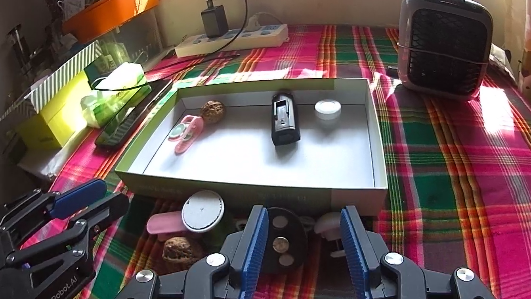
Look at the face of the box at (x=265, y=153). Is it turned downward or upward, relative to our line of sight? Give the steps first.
Normal (right, down, forward): x=-0.20, y=-0.69, z=-0.69
Result: up
